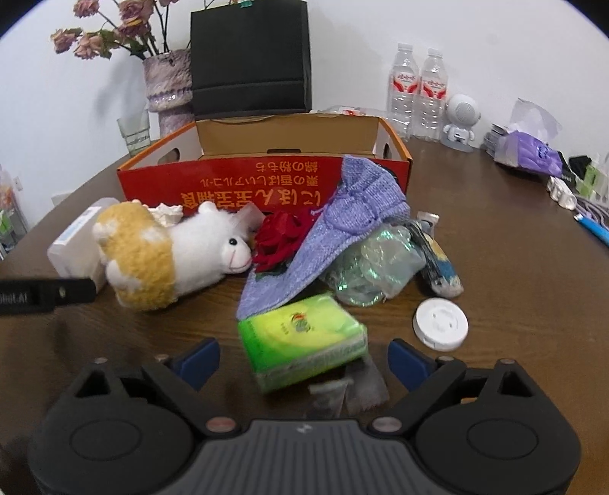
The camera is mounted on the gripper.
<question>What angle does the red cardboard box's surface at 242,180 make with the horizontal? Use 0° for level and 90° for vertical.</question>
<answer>87 degrees.</answer>
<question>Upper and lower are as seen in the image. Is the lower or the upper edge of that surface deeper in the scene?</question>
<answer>The lower edge.</answer>
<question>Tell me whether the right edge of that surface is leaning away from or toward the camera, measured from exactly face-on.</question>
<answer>Toward the camera.</answer>
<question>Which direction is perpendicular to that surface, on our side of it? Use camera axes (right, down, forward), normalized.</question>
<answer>(-0.11, 0.64, -0.76)</answer>
